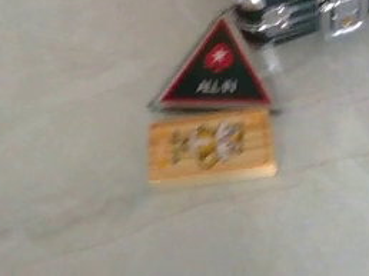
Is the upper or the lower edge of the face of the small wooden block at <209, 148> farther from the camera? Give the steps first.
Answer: Normal (right, down, forward): (-0.26, -0.31, -0.92)
Result: the upper edge
